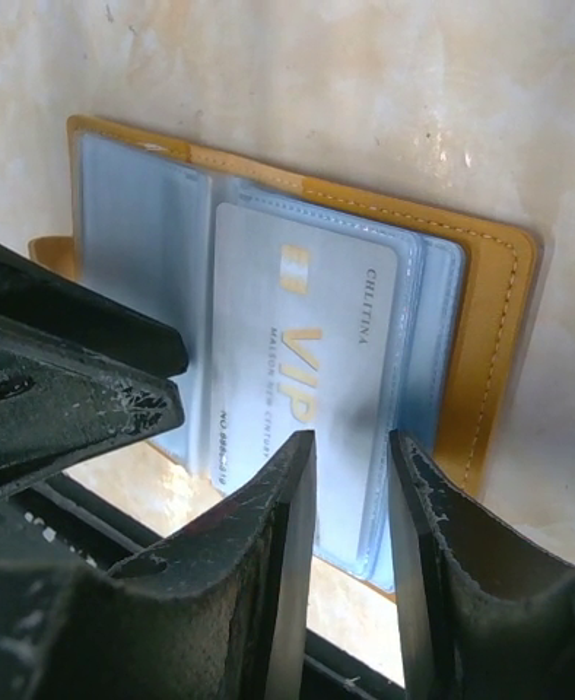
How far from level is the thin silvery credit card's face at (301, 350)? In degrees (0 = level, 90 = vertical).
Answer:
1 degree.
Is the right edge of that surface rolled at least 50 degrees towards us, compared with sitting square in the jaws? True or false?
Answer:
False.
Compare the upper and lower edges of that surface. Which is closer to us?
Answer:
Upper.
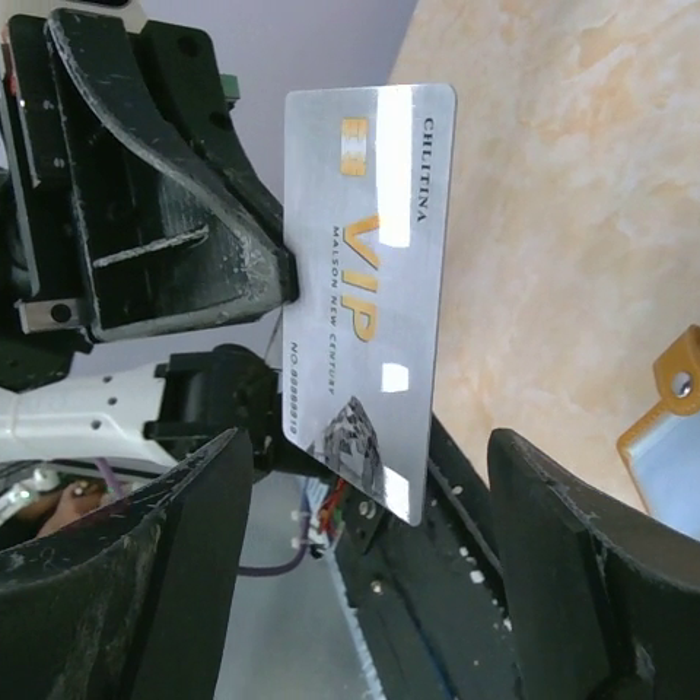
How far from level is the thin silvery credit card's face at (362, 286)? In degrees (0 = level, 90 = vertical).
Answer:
25 degrees.
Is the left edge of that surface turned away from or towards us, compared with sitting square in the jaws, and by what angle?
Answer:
50 degrees away.
